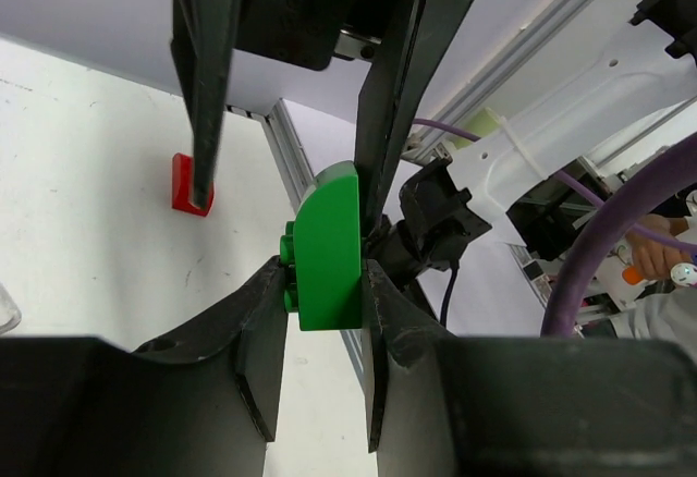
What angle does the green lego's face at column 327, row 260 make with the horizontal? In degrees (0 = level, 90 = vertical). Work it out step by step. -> Normal (right, down, forward): [0.03, 0.30, -0.95]
Up: [0.62, -0.56, -0.55]
Result: 68 degrees.
